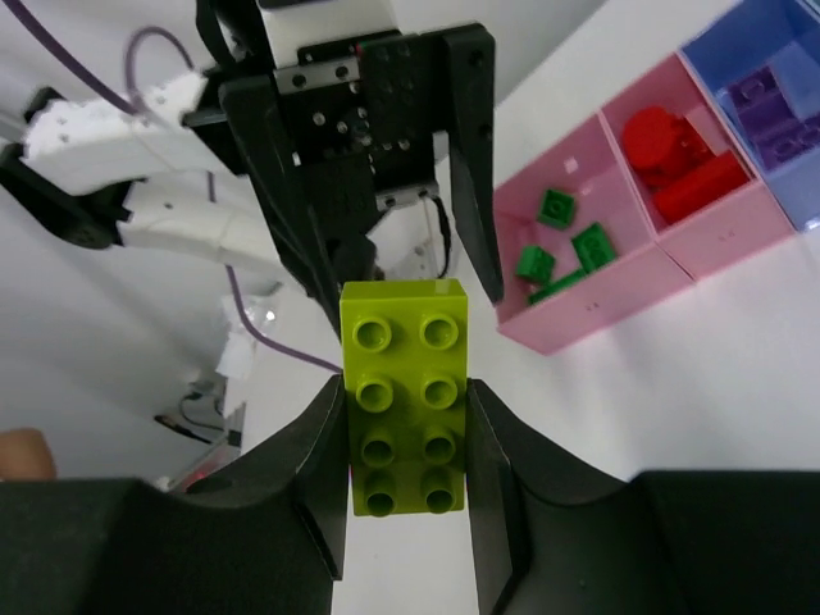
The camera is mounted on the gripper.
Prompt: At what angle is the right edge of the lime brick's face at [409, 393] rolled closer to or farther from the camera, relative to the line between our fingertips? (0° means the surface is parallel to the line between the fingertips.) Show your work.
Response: Normal (right, down, forward): (0.03, 0.26, -0.96)
Line between the fingertips: (1.00, -0.01, -0.01)
Result: Farther from the camera by 2°

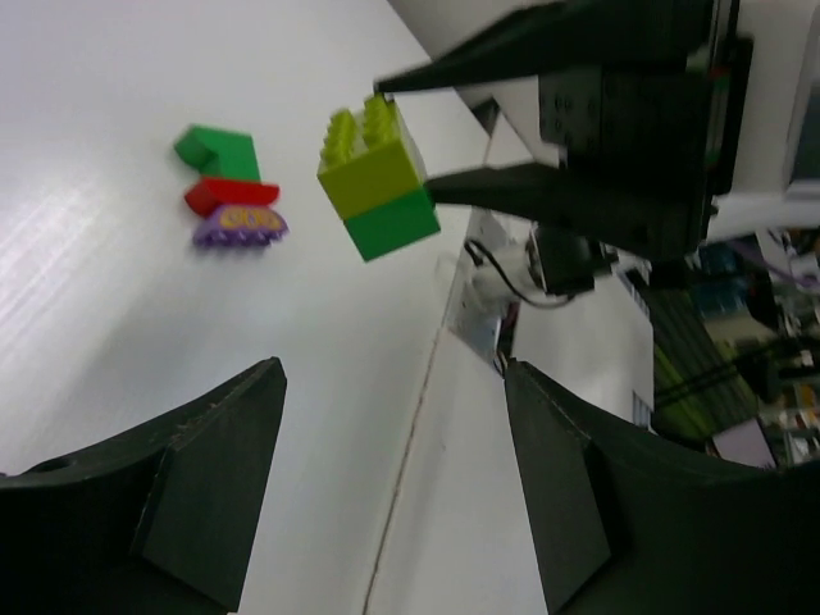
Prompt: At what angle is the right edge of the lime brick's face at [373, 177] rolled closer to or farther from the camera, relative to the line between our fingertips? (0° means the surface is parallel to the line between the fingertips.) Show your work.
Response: Normal (right, down, forward): (0.06, 0.58, -0.81)
Line between the fingertips: (1.00, -0.01, -0.01)
Result: Farther from the camera by 3°

